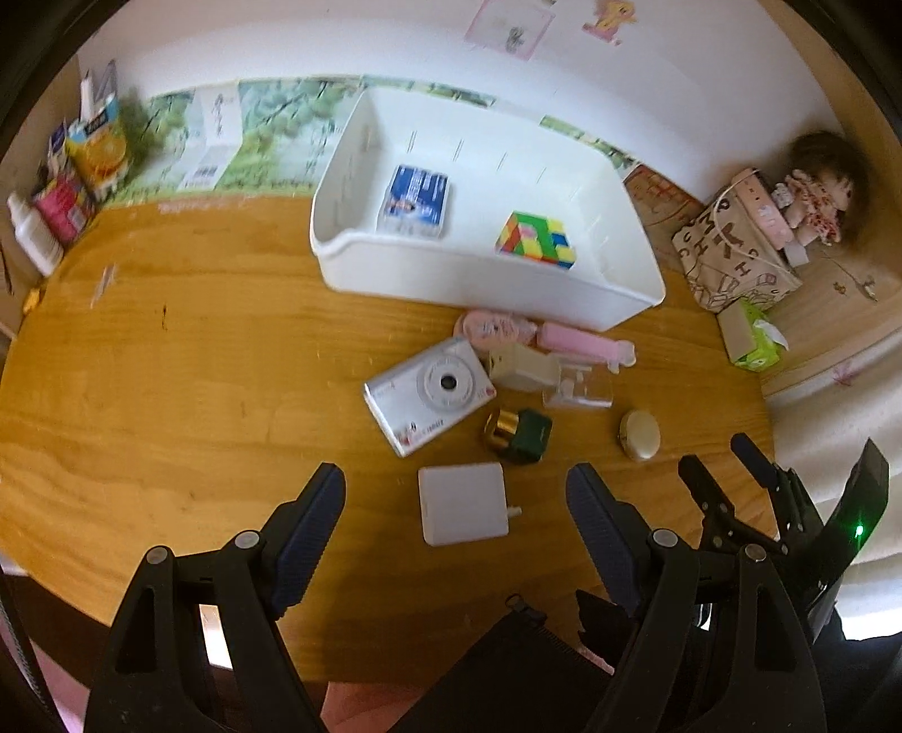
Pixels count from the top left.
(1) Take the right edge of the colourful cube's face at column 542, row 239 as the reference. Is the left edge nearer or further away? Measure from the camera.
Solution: nearer
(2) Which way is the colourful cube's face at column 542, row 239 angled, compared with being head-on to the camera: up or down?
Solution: up
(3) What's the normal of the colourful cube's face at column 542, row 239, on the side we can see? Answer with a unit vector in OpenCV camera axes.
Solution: (0.29, -0.36, -0.89)
